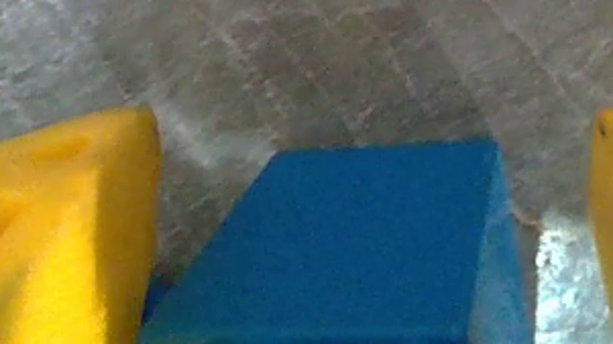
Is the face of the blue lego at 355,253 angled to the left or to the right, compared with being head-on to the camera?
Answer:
to the left
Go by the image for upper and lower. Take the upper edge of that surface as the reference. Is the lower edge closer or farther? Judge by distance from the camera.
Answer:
closer
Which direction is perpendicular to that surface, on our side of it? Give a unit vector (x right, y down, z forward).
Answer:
x=-0.17, y=-0.91, z=-0.39
